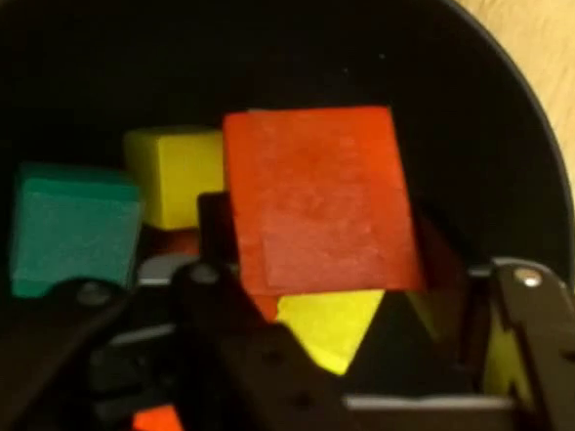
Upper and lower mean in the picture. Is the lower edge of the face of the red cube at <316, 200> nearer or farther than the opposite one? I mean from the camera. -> Nearer.
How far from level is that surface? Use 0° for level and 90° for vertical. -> 33°.
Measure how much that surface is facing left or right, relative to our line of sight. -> 14° right.
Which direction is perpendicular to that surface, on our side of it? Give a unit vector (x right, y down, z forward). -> x=0.20, y=-0.29, z=-0.94
